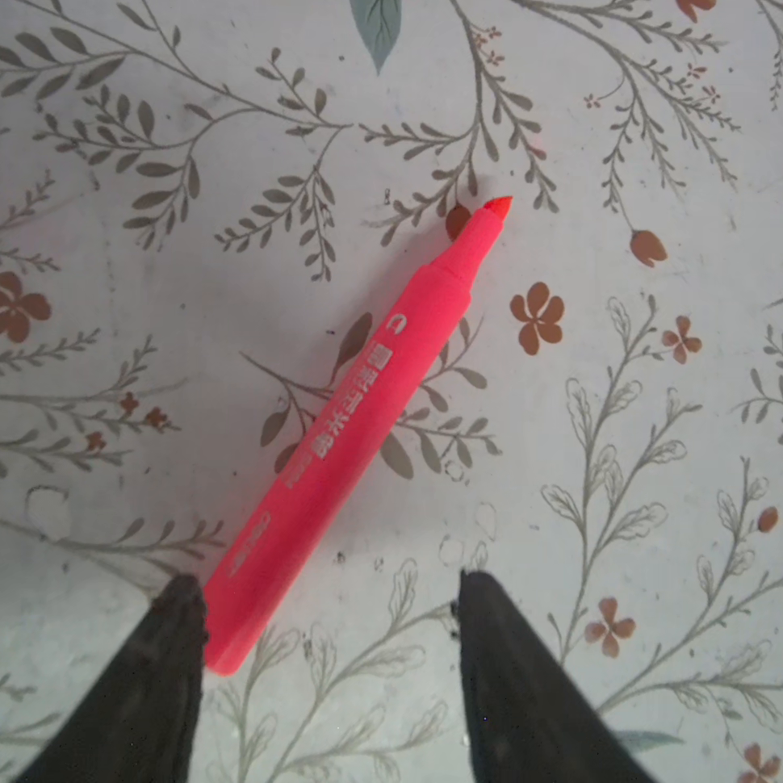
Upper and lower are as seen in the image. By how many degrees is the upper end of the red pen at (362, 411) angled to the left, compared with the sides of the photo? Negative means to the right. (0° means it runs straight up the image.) -34
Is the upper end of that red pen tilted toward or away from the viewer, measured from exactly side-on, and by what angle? Away by 4°.
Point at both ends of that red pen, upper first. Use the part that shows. (506, 195) and (197, 657)
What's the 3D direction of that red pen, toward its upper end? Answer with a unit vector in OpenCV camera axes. (0.58, -0.81, 0.11)
